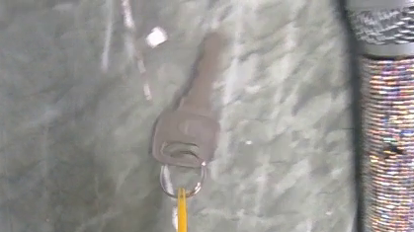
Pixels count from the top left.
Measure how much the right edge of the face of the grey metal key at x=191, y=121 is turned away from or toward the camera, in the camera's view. 34° away
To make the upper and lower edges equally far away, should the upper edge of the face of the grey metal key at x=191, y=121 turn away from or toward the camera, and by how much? turn it 7° away from the camera
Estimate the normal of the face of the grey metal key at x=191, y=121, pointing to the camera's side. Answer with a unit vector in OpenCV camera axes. [0.58, 0.09, -0.81]
